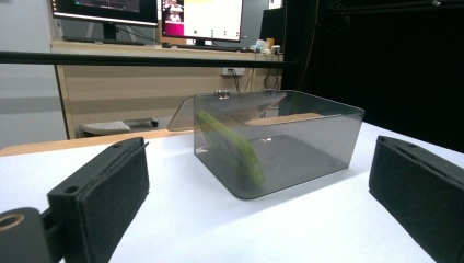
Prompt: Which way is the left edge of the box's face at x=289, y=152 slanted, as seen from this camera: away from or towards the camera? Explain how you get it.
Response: Normal (right, down, forward): [0.48, 0.37, -0.80]
Result: Towards the camera.

